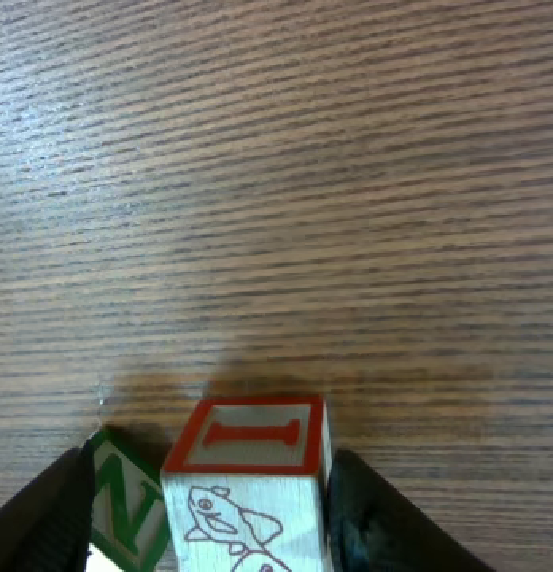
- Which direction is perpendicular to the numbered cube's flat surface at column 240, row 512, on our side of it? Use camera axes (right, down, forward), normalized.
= [-0.08, 0.28, -0.96]
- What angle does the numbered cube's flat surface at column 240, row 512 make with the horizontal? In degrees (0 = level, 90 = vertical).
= 2 degrees
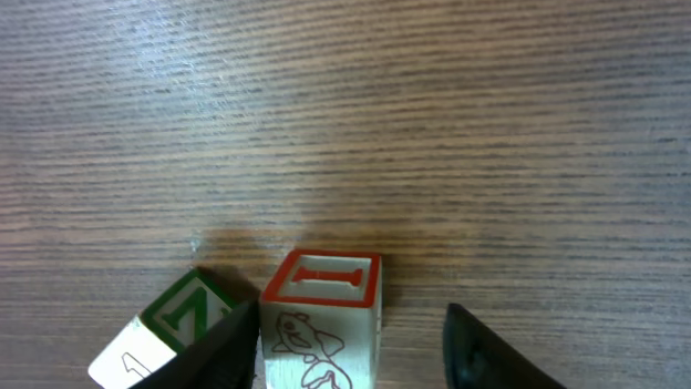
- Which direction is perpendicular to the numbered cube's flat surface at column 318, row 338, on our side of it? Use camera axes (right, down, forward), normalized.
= [-0.09, 0.24, -0.97]
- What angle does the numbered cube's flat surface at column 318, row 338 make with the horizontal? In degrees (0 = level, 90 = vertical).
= 5 degrees
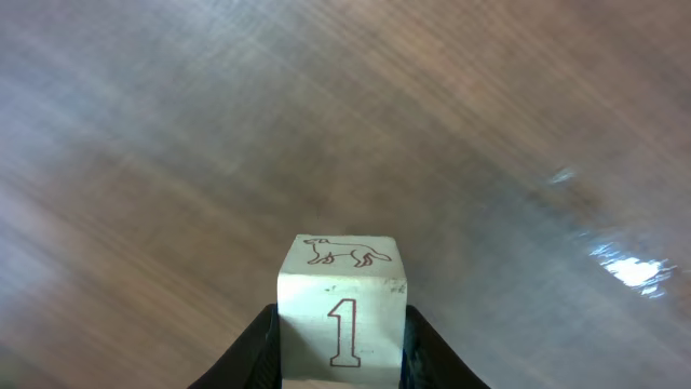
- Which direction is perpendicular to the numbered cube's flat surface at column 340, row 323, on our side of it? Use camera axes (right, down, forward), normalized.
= [-0.05, 0.12, -0.99]
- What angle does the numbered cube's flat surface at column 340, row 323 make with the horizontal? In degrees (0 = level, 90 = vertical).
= 11 degrees
